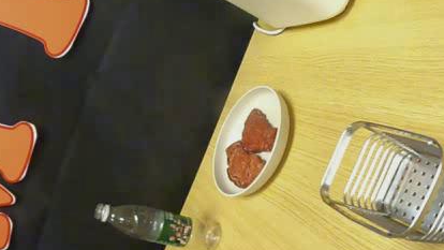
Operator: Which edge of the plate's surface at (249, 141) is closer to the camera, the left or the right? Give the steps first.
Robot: Normal (right, down, forward): [-0.84, -0.28, -0.46]
Result: Right.
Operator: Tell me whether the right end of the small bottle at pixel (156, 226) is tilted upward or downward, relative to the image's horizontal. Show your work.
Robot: Ends: right (219, 238); left (94, 211)
Result: Down.
